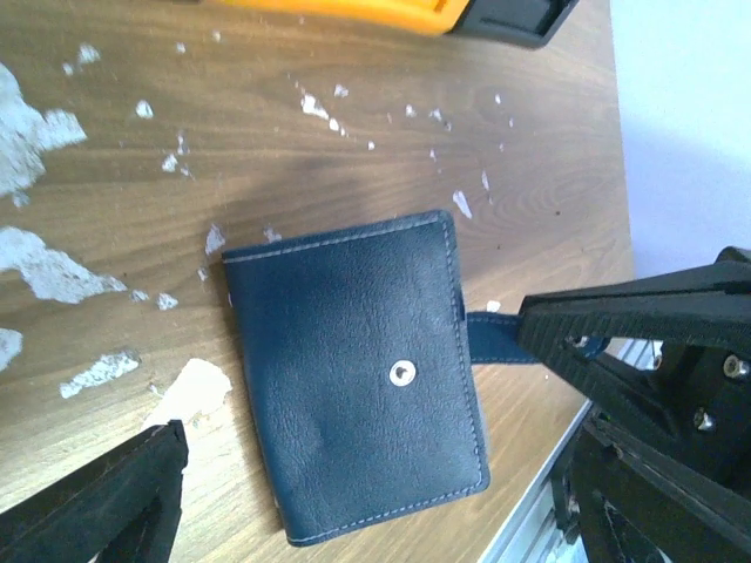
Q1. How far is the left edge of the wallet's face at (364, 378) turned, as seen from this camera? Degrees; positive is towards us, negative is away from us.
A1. 9

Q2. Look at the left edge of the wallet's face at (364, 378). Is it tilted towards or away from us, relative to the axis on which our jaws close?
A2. Towards

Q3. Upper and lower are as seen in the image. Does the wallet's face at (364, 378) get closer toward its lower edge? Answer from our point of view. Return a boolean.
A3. False

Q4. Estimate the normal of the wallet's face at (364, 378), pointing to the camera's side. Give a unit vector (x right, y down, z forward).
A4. x=0.18, y=0.14, z=-0.97

